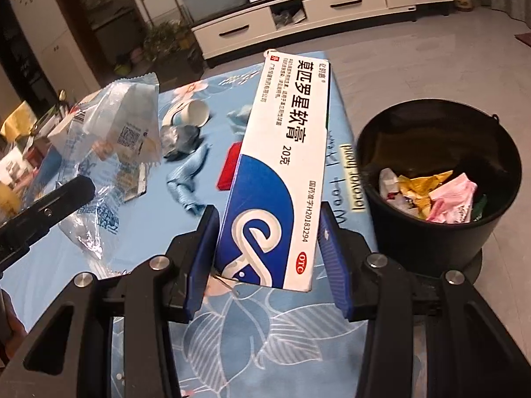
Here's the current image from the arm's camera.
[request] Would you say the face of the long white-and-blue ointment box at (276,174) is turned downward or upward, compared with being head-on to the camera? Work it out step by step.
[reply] Normal (right, down, forward): x=0.03, y=-0.33, z=-0.95
Result: Upward.
